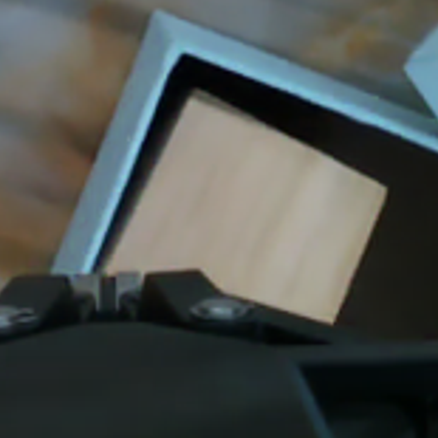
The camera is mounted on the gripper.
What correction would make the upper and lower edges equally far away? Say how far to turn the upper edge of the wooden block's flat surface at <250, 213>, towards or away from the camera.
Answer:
Turn it 1° away from the camera.
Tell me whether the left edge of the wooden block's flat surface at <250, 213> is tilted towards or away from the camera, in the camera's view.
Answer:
Towards.
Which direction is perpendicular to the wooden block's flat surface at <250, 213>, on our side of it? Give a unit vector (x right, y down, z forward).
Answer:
x=0.25, y=0.03, z=-0.97
